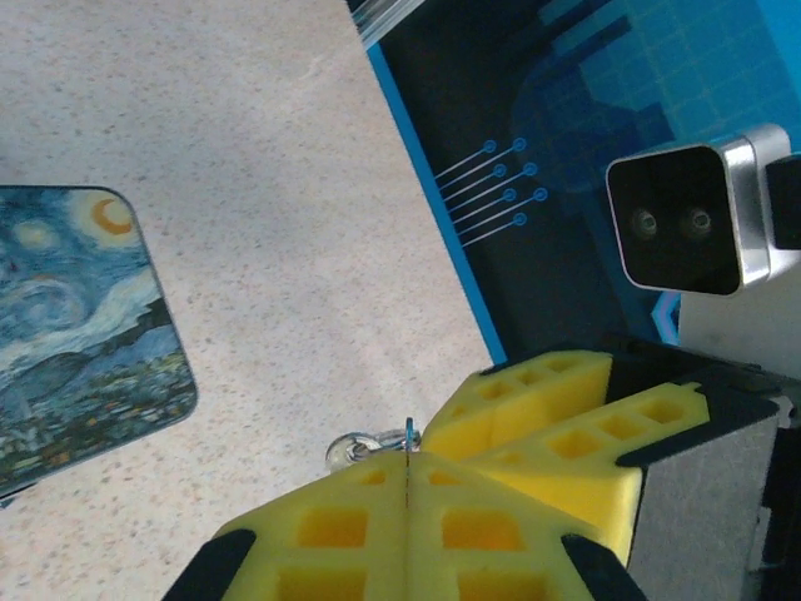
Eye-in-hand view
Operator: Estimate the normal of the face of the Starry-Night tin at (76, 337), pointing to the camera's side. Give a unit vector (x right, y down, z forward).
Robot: [0.75, -0.32, -0.58]
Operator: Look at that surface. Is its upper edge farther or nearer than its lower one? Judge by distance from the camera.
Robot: farther
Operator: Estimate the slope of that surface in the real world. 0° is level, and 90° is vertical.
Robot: 1 degree
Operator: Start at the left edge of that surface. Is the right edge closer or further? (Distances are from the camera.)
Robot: further
